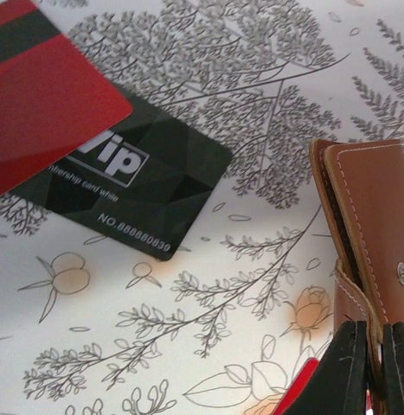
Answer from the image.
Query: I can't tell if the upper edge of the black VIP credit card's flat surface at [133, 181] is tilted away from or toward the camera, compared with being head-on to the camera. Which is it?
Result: away
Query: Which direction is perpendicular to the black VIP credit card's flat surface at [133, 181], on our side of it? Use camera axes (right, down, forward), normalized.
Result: [0.02, -0.09, -1.00]
